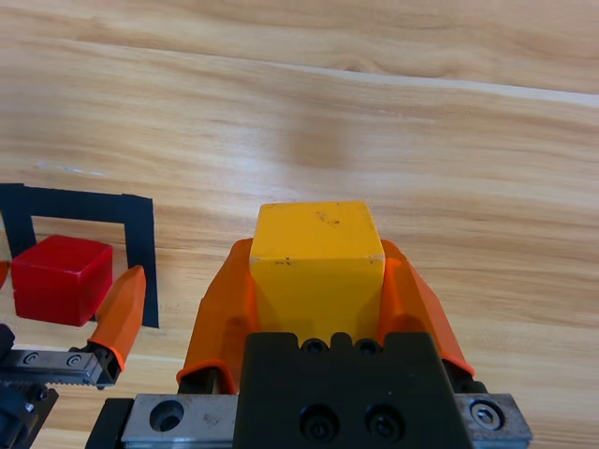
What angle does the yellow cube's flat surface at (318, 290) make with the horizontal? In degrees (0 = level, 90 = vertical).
4°
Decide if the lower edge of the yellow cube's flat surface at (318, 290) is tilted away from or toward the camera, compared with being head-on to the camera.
away
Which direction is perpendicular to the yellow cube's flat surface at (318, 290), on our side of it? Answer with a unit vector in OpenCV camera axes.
x=-0.01, y=0.43, z=-0.90
